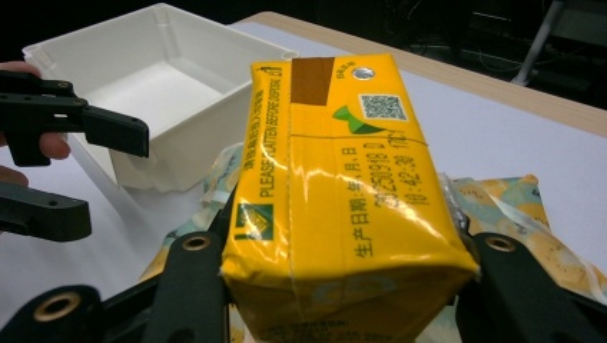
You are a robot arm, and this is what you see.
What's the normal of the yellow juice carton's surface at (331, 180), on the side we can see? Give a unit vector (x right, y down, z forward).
x=-0.07, y=-0.62, z=-0.78
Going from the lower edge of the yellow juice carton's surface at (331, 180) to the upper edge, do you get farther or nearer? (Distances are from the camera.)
Farther.
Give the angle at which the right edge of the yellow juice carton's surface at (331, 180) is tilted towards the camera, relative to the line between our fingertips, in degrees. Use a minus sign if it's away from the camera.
4
